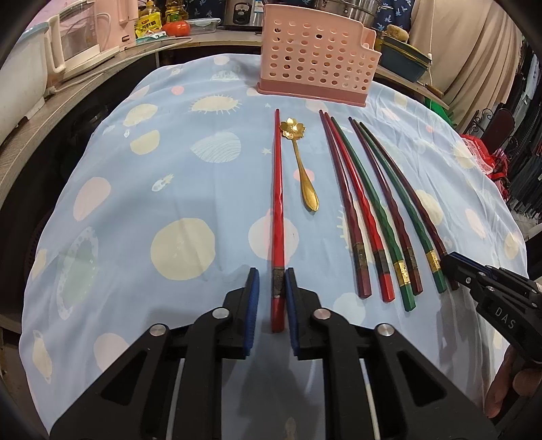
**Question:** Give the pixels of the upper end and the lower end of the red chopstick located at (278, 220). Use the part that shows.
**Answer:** (276, 109) and (277, 332)

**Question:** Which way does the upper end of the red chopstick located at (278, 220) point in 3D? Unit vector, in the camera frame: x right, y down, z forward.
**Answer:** x=0.01, y=-0.84, z=0.54

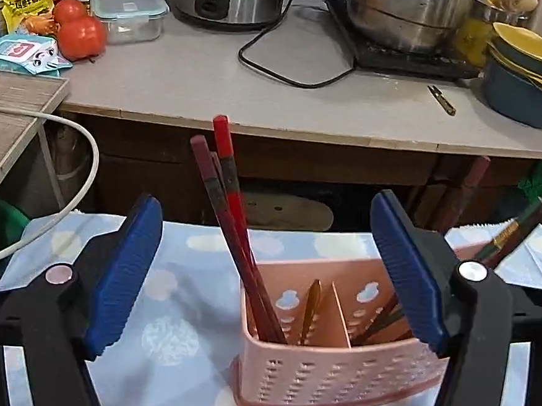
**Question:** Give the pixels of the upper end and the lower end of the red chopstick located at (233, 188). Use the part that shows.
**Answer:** (218, 115) and (249, 260)

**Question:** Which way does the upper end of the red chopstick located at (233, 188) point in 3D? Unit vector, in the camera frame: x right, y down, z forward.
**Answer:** x=-0.17, y=-0.92, z=-0.36

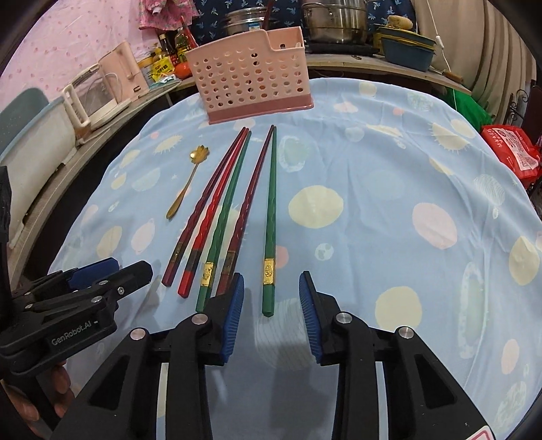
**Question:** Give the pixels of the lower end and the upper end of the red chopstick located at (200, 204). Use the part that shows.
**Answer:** (165, 285) and (245, 127)

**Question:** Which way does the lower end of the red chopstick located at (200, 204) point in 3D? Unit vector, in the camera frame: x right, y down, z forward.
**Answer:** x=-0.20, y=0.79, z=-0.58

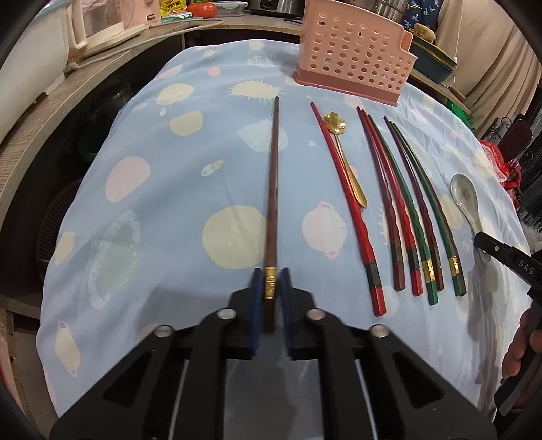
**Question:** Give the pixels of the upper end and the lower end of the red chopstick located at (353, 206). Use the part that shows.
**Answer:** (311, 102) and (380, 316)

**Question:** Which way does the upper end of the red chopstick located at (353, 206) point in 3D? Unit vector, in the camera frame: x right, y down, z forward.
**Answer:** x=-0.11, y=-0.89, z=0.45

